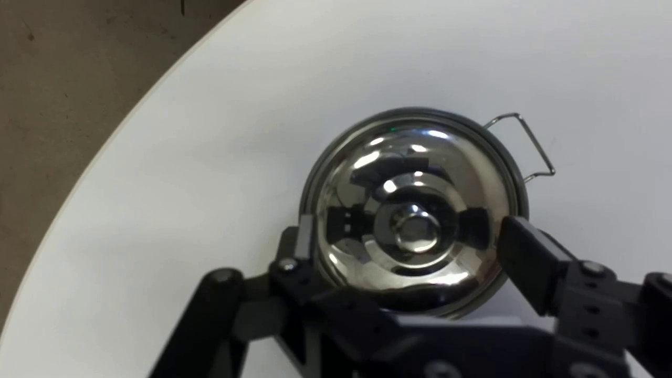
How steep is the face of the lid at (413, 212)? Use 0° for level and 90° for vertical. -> 8°
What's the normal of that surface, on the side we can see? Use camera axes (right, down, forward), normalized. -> (-0.13, -0.01, -0.99)
